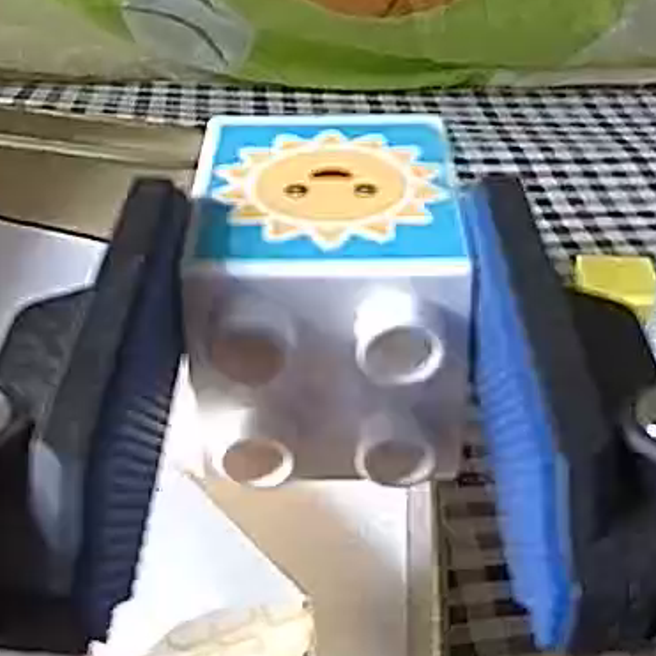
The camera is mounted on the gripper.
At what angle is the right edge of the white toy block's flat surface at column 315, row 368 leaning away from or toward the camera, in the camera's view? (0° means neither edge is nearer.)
3 deg toward
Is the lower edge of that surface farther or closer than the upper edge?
farther
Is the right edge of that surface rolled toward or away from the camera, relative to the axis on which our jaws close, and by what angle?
3 deg toward
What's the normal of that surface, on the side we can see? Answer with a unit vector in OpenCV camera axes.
(-0.03, 0.57, -0.82)
